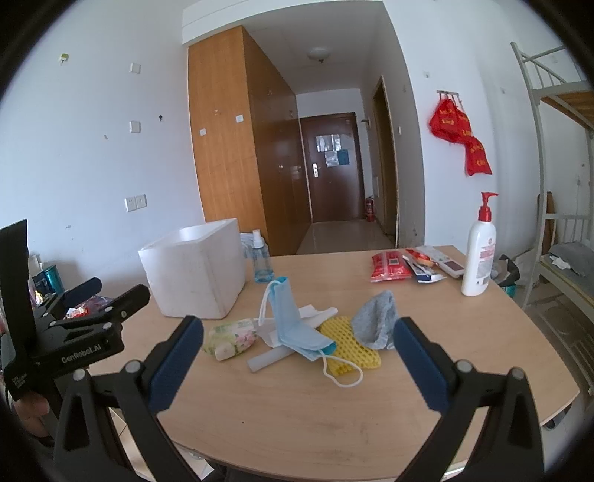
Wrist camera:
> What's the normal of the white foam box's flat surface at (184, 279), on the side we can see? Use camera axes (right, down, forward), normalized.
[-0.11, 0.31, -0.95]
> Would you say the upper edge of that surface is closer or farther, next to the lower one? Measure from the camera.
Closer
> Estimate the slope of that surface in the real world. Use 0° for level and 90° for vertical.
90°
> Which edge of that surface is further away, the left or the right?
Left
